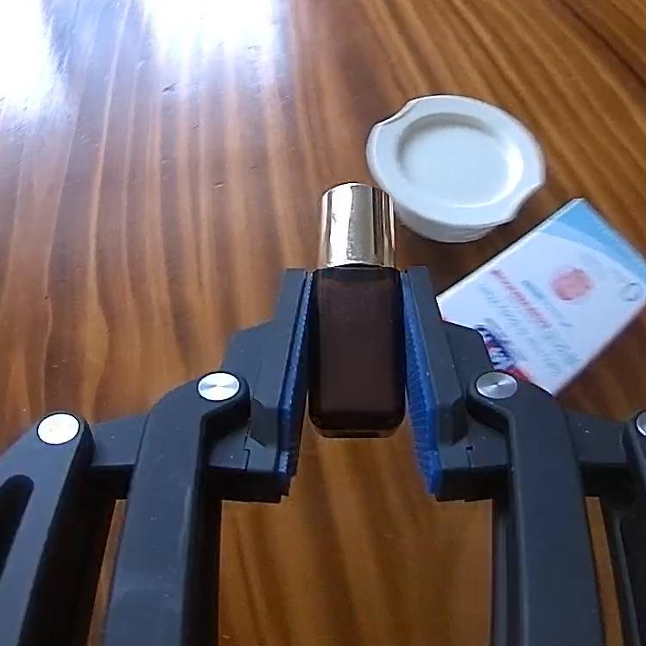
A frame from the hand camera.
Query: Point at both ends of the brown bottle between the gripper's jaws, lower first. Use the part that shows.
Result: x=357, y=438 and x=360, y=183
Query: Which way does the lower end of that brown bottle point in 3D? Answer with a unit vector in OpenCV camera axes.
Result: (-0.05, 0.94, -0.34)
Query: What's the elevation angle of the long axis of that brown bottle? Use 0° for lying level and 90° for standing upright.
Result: 5 degrees
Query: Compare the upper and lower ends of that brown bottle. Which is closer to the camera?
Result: The lower end
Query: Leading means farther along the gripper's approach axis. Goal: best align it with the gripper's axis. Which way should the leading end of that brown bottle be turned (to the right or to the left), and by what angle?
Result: Turn it 2 degrees to the left
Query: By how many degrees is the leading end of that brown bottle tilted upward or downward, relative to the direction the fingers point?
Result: 36 degrees upward
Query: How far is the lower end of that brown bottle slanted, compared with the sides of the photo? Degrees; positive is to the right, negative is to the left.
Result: -1
